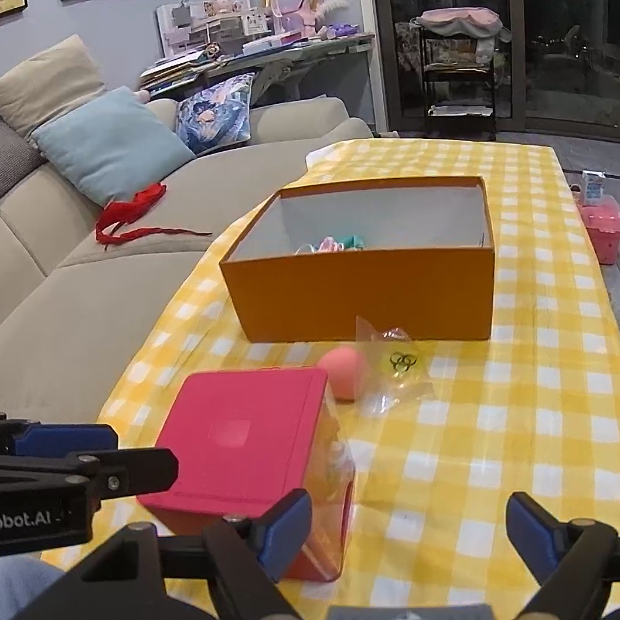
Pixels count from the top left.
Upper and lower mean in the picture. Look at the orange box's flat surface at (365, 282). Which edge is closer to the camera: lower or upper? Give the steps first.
Normal (right, down, forward): x=-0.25, y=0.60, z=-0.76
Result: The upper edge
